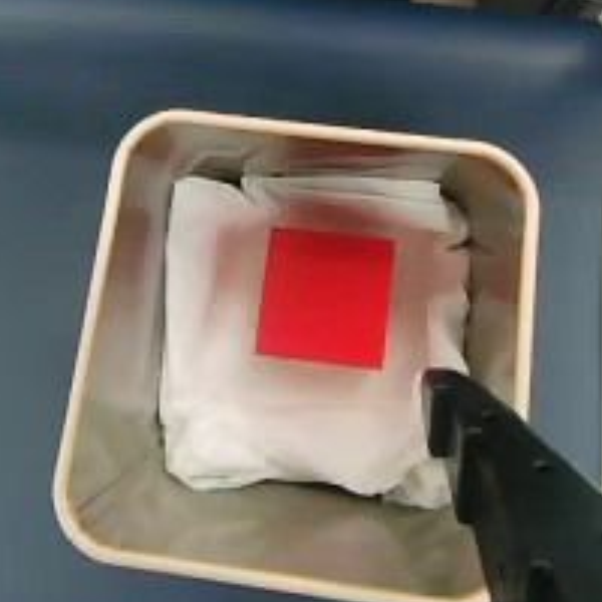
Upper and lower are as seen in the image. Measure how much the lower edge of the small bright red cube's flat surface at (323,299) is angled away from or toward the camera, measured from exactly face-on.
toward the camera by 3 deg

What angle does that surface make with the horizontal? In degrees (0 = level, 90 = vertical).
4 deg

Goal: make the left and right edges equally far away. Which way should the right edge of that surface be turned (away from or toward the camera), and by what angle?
turn it toward the camera by 3 deg

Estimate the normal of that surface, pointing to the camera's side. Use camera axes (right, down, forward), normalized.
[0.02, -0.05, -1.00]

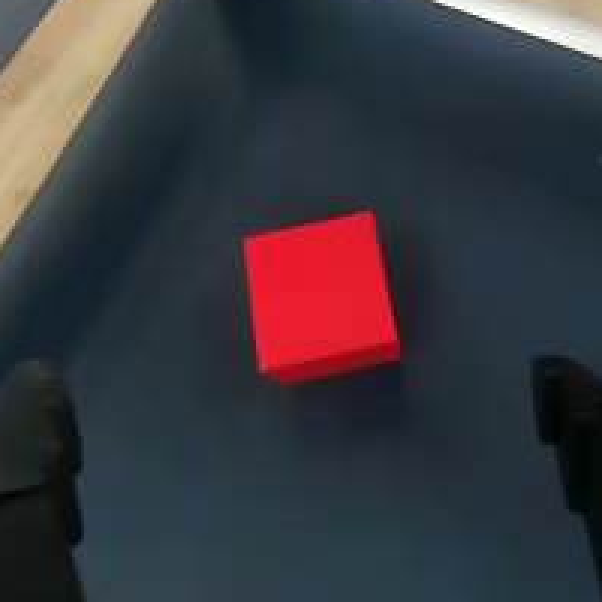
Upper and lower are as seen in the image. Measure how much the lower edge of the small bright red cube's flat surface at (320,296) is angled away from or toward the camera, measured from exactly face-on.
toward the camera by 12 deg

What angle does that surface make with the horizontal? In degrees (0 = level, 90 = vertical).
1 deg

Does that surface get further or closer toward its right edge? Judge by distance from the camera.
closer

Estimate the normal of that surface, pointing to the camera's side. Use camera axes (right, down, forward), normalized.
[-0.21, -0.19, -0.96]

